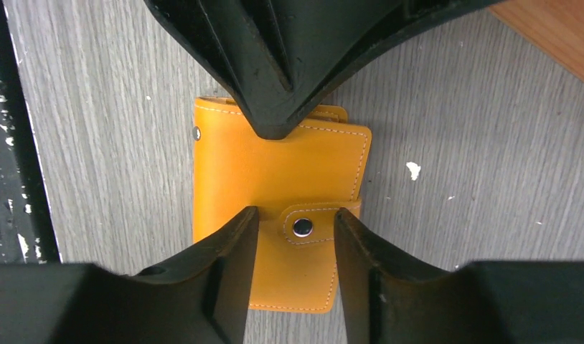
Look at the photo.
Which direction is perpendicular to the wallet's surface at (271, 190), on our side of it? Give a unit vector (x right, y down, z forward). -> [0.00, 0.28, -0.96]
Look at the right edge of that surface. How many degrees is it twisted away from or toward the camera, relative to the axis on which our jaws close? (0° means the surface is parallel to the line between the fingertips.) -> Away by 2°
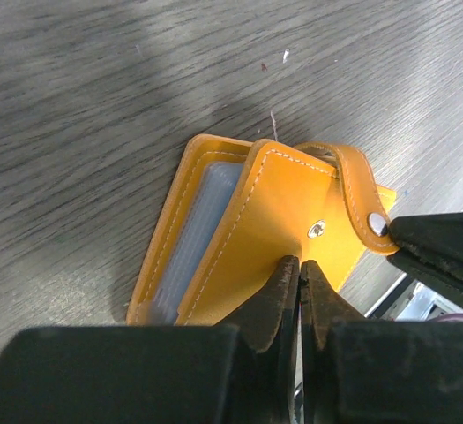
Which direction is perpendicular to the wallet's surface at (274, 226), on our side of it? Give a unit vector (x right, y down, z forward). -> [0.61, 0.48, -0.64]
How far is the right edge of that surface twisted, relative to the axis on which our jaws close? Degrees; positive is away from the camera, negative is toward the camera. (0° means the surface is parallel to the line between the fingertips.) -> 46
